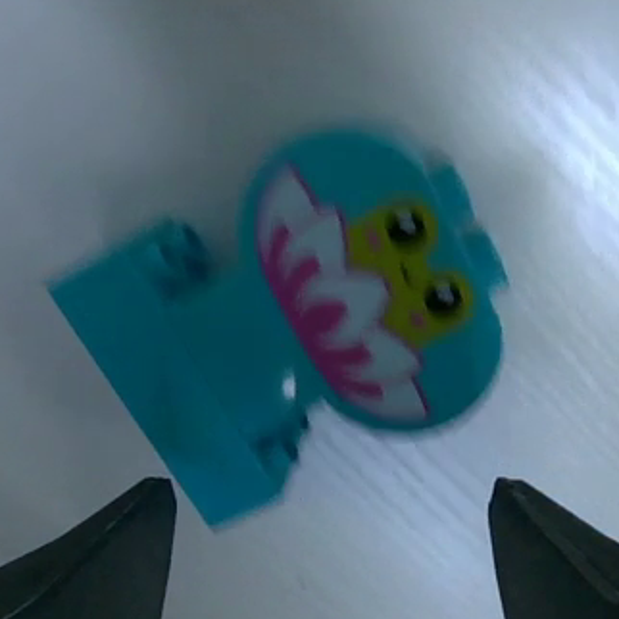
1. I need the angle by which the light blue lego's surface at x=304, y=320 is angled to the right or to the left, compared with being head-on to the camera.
10 degrees left
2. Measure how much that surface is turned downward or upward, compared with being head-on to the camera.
17 degrees down
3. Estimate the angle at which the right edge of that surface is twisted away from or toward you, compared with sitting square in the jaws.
8 degrees toward
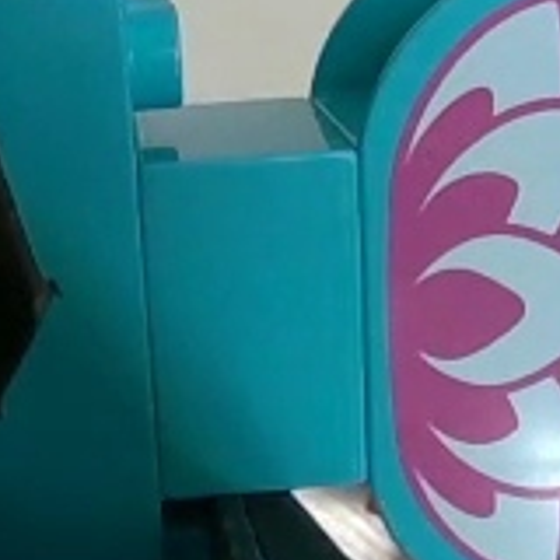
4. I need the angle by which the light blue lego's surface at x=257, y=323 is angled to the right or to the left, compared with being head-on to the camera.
4 degrees right
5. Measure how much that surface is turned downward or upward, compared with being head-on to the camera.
15 degrees down
